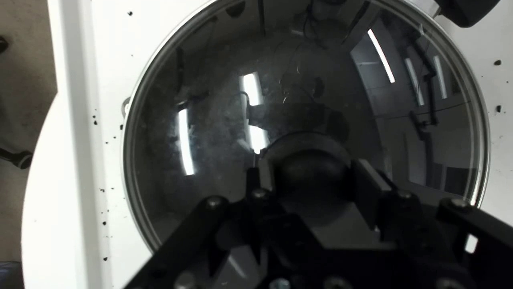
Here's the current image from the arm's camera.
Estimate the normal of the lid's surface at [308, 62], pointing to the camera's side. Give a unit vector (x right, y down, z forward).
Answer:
[-0.01, 0.12, -0.99]
